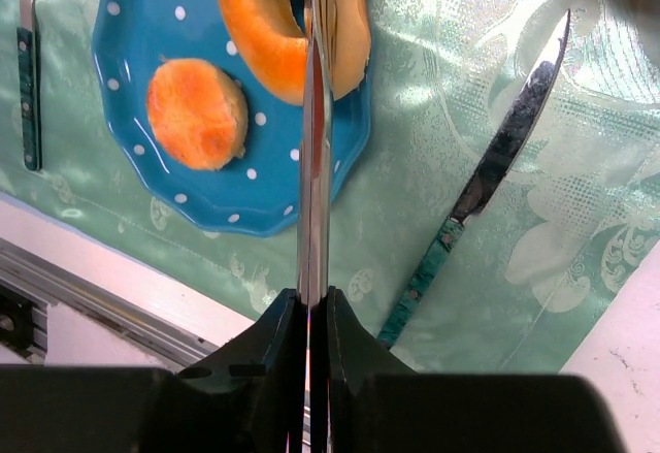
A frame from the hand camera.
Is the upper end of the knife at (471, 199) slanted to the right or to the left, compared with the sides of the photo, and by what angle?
right by 32°
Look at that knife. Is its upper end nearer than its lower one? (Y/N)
Y
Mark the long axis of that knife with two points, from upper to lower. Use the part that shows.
(585, 16) and (381, 344)
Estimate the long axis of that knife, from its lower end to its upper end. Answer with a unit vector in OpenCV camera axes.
(0.38, -0.83, -0.41)
